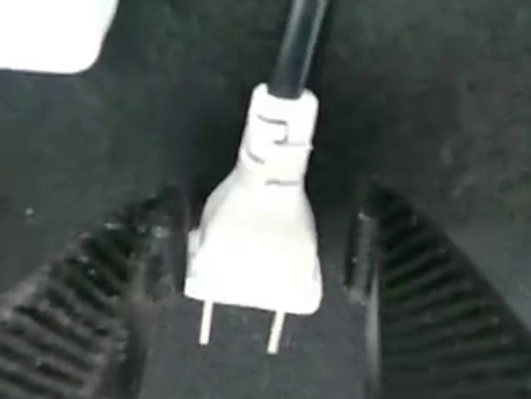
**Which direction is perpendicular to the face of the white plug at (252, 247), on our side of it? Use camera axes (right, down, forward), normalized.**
x=-0.04, y=0.43, z=-0.90

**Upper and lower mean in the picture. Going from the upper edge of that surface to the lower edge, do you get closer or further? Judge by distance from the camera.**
Further

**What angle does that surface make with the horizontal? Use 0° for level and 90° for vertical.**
19°

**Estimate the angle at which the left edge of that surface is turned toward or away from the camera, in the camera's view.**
Away by 3°

